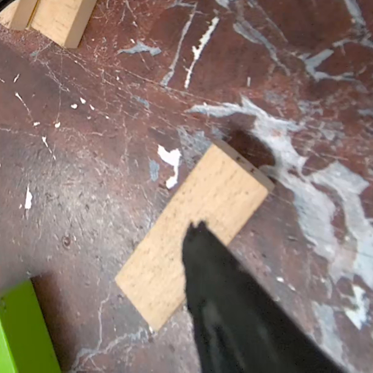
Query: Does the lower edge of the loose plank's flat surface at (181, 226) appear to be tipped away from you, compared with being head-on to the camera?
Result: Yes
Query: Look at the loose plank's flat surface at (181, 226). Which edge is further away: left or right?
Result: The left edge
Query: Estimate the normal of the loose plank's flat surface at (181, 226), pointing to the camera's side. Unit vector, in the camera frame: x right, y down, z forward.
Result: x=-0.32, y=0.21, z=-0.92
